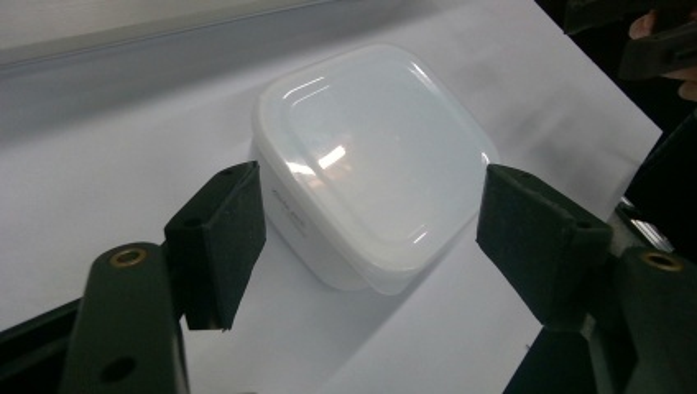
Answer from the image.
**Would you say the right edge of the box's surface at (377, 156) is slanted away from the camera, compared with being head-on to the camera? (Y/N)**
Y

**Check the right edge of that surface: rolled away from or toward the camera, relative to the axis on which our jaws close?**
away from the camera

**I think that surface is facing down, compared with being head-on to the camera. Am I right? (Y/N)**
N

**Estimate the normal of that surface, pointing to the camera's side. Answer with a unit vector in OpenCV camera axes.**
x=0.39, y=-0.42, z=-0.82

